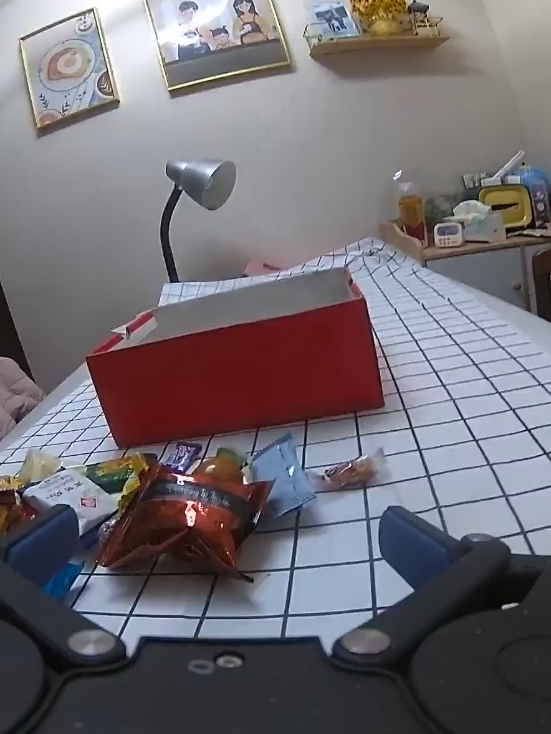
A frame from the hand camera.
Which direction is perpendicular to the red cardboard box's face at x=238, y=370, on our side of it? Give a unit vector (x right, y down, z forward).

[-0.06, 0.40, -0.91]

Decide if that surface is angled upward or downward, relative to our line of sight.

Down

